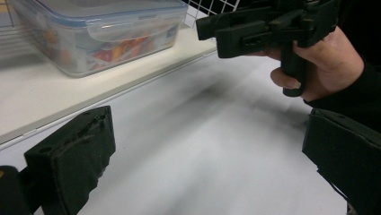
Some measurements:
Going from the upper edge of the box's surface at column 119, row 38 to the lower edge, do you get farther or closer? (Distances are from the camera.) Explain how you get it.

Normal (right, down, forward): x=0.74, y=0.64, z=-0.22
Result: Farther.

